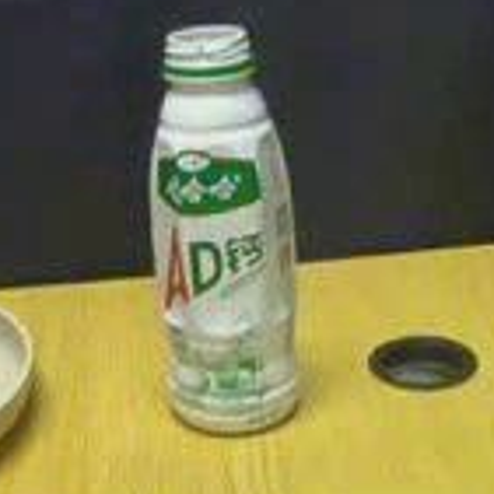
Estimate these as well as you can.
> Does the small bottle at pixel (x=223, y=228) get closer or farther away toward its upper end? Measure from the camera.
closer
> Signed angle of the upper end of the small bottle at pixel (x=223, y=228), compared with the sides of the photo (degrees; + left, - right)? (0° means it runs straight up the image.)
6
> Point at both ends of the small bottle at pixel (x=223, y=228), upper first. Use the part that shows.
(x=198, y=25) and (x=242, y=432)
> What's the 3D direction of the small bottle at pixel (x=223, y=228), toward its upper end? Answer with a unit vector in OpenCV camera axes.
[-0.08, -0.96, -0.28]
